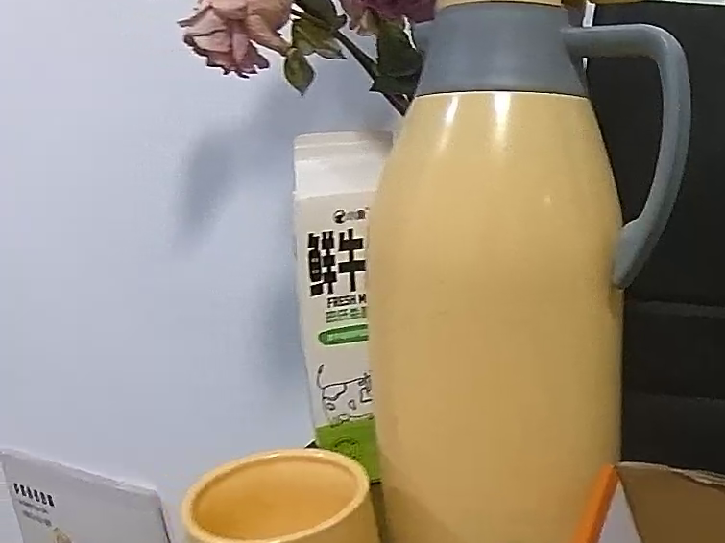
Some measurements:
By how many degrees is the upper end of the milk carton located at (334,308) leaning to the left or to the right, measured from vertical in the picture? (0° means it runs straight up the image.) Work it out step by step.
Ends: upper (333,129); lower (352,487)
Result: 3 degrees to the left

